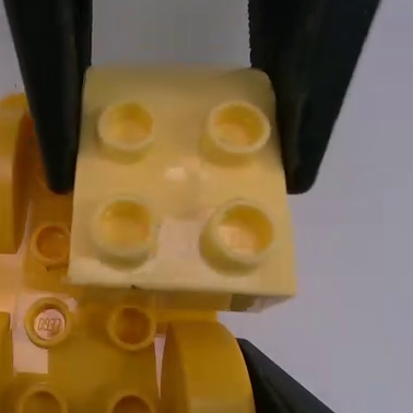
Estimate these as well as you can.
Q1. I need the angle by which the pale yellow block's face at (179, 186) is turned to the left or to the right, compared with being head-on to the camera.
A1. right by 12°

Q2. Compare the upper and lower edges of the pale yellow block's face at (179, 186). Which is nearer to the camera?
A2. lower

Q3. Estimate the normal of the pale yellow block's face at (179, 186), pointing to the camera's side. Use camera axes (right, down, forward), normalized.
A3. x=0.24, y=-0.31, z=-0.92

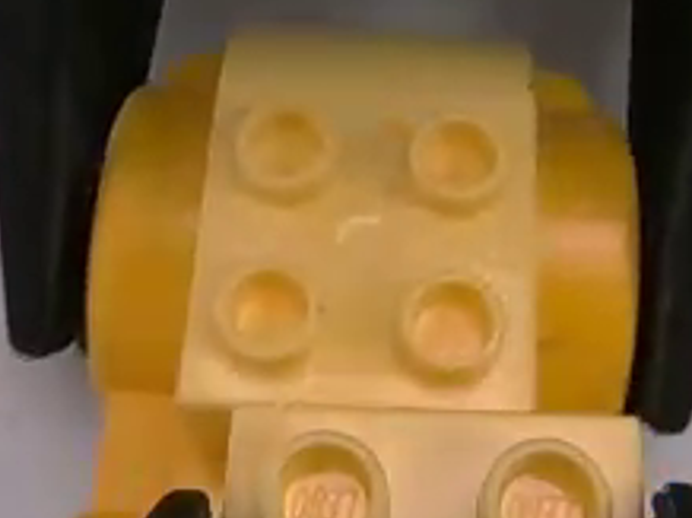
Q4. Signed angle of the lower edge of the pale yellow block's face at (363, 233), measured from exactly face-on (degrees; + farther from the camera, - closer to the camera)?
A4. -20

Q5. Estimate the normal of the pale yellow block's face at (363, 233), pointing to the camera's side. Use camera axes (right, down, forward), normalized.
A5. x=-0.03, y=-0.33, z=-0.94

